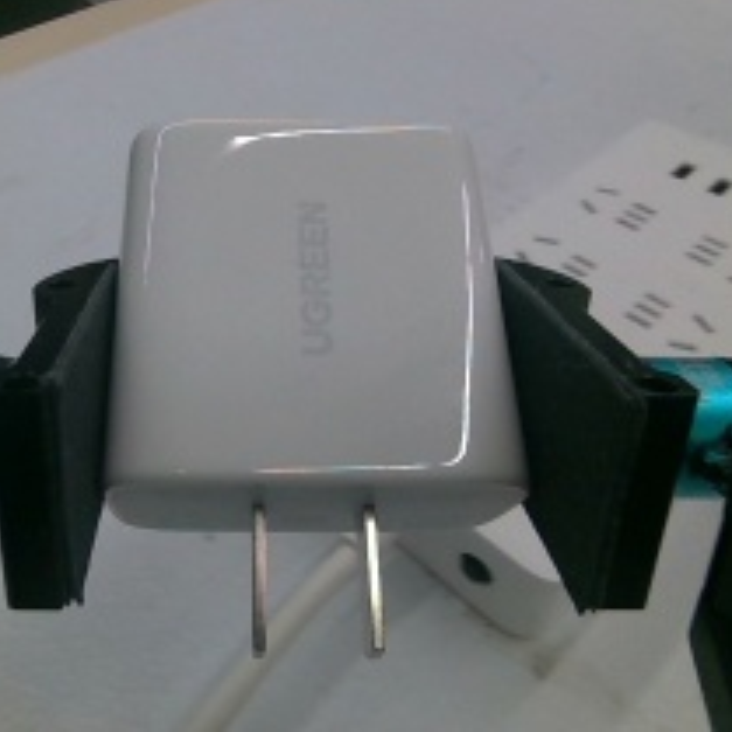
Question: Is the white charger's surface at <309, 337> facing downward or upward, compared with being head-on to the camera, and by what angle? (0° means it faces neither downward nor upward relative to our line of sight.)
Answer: Upward by 25 degrees.

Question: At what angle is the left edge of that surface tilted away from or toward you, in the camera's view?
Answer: Toward me by 5 degrees.

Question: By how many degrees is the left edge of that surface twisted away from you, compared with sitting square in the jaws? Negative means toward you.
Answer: 1

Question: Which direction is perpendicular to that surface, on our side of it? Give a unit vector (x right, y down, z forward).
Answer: x=0.14, y=-0.39, z=-0.91

